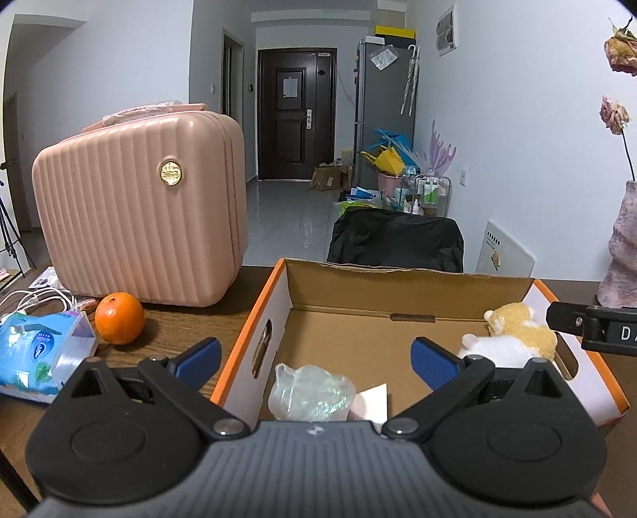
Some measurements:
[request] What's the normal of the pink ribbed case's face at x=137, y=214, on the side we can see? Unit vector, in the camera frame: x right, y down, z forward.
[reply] x=-0.01, y=0.45, z=-0.90
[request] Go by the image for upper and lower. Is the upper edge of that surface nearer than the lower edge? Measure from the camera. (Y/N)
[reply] Y
